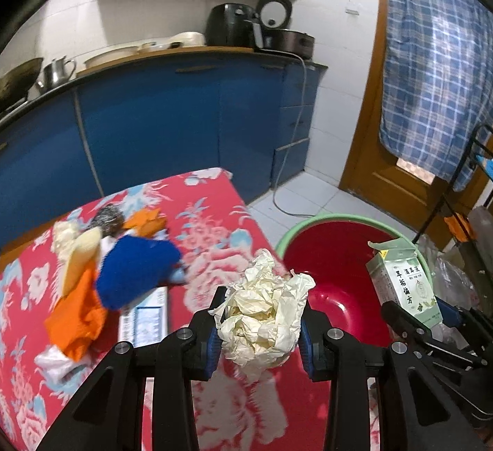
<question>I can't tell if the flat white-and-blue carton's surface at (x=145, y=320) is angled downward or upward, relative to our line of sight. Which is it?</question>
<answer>Up</answer>
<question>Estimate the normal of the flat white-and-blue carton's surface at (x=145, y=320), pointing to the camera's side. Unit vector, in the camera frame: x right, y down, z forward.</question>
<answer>x=0.01, y=-0.72, z=-0.70</answer>
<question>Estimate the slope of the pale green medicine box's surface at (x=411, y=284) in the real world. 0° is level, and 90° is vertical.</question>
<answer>8°</answer>
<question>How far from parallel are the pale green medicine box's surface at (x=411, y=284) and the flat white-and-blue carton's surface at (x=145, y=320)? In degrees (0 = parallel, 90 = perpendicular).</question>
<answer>8°</answer>
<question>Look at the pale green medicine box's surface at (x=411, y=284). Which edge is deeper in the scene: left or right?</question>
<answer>Right</answer>
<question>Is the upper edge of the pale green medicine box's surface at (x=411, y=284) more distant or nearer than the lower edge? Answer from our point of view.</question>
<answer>More distant</answer>
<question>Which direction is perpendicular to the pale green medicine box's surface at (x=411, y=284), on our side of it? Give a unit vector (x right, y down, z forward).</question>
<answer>x=0.12, y=-0.64, z=-0.76</answer>
